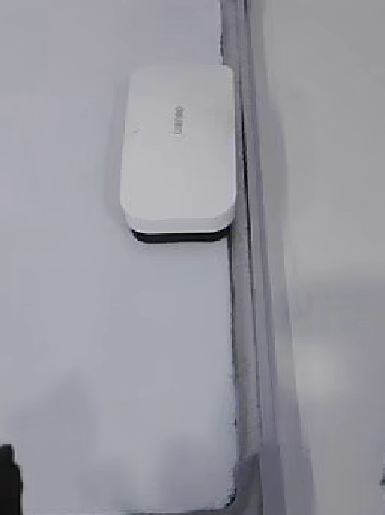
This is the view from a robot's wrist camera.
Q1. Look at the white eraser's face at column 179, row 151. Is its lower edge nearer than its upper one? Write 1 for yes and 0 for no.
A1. 1

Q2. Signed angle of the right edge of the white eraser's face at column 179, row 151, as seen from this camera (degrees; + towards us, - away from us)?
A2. 6

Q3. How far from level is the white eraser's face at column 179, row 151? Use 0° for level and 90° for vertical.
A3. 4°

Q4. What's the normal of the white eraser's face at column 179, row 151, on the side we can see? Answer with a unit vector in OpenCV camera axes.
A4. [-0.06, -0.62, -0.79]

